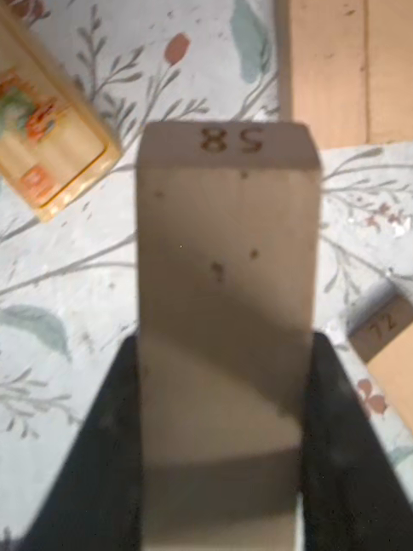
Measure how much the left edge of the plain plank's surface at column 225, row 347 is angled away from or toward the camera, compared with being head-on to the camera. 2° toward
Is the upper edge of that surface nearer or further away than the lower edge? nearer
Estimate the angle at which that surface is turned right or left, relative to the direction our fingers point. 0°
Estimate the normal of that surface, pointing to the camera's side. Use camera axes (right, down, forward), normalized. x=0.00, y=0.58, z=-0.81
